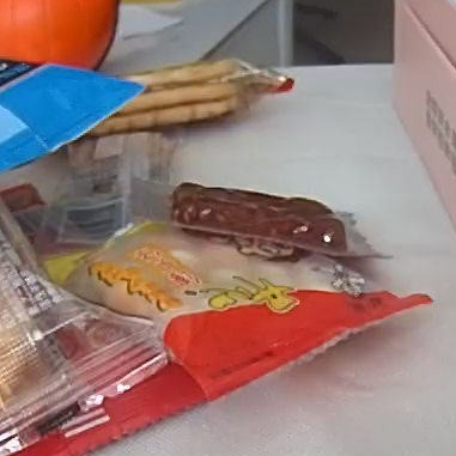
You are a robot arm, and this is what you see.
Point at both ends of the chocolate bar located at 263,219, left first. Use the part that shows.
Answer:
168,202 and 358,237
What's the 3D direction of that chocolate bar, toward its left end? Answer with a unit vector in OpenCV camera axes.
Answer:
x=-0.97, y=-0.18, z=0.14
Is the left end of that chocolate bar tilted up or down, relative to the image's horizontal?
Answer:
Up
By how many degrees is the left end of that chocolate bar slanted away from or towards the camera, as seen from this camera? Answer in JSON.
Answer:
{"direction": "away", "degrees": 6}
